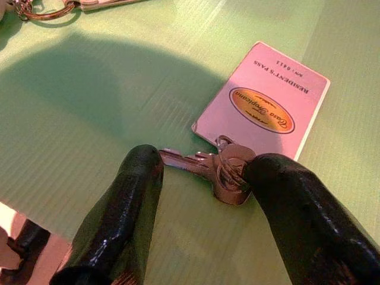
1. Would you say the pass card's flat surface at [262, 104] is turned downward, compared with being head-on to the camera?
Nope.
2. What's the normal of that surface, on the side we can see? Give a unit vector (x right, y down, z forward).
(0.16, -0.43, -0.89)
